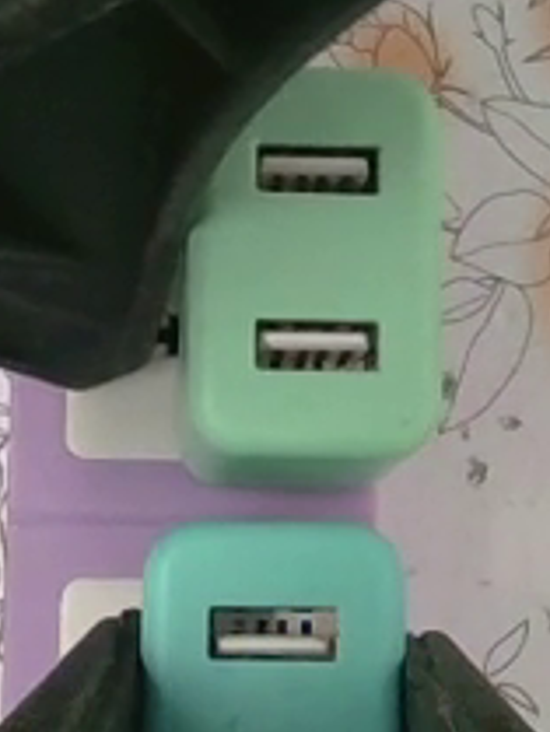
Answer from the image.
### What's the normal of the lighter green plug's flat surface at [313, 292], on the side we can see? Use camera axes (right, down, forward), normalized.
[0.01, -0.17, -0.98]

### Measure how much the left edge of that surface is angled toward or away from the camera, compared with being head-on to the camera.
toward by 2°

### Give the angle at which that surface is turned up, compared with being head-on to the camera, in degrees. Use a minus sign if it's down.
13

